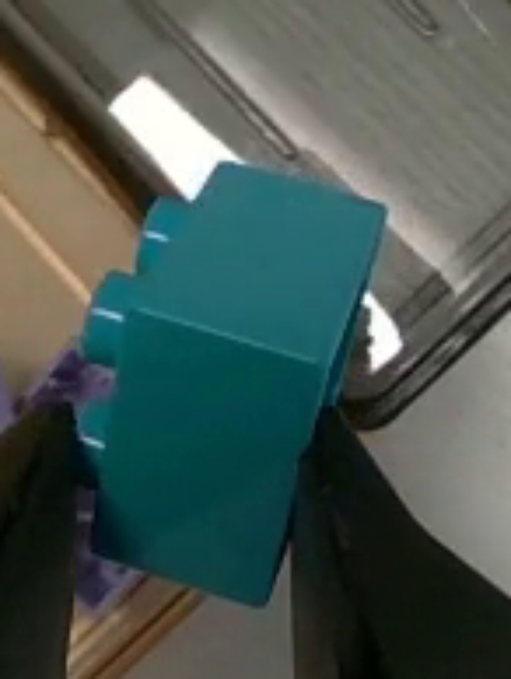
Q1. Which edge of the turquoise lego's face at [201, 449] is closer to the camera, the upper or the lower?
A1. Upper.

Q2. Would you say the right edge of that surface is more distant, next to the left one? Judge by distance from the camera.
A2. No.

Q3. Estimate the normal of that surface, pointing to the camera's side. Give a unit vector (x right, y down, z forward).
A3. x=-0.20, y=0.55, z=-0.81

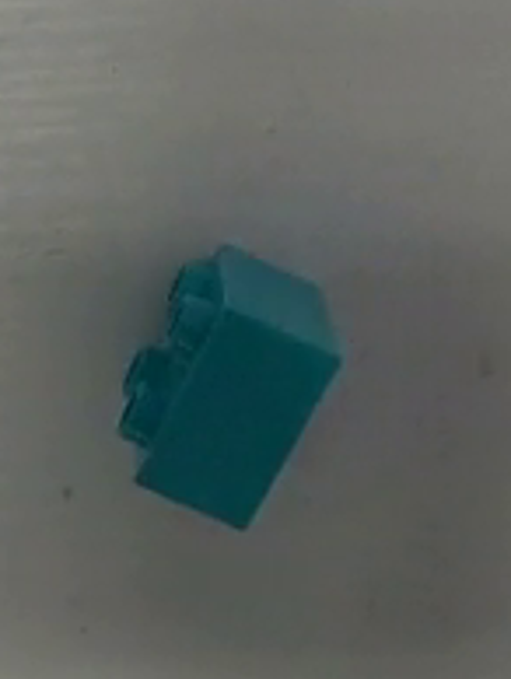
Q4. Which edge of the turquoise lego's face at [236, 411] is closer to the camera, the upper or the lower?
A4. Upper.

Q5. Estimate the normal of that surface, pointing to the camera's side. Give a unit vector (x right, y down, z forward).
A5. x=0.09, y=0.37, z=-0.93

